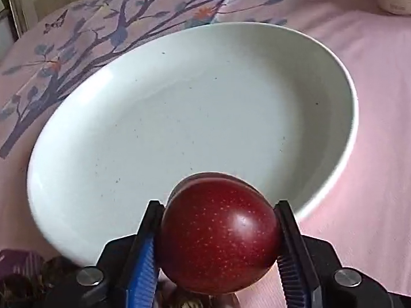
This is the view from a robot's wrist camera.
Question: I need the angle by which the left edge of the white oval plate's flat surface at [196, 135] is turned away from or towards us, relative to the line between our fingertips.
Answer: 15° away

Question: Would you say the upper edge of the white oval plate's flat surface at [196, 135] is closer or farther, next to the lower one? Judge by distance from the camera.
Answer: Farther

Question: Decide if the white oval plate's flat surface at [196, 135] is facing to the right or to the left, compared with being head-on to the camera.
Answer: Left

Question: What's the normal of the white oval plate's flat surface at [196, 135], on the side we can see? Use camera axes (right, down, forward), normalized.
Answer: x=-0.28, y=-0.65, z=-0.71

